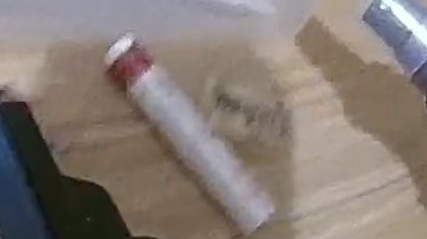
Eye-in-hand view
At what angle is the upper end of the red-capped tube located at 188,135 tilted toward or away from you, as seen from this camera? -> 1 degree toward
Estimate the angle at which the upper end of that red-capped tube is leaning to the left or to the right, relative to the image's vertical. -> 39 degrees left
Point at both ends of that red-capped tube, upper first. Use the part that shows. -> 112,44 and 261,227
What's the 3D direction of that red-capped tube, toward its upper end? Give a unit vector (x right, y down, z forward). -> [-0.65, -0.76, -0.02]
